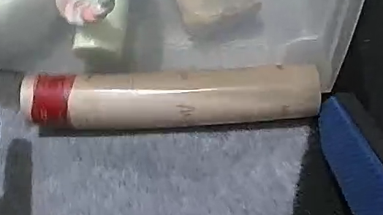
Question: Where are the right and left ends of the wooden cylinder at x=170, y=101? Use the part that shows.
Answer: x=321, y=89 and x=19, y=104

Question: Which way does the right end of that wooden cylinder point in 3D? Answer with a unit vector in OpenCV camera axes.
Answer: x=1.00, y=-0.05, z=-0.07

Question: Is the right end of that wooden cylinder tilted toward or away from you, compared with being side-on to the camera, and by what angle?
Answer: 7° toward

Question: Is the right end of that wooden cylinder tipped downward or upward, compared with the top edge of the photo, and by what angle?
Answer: 3° up

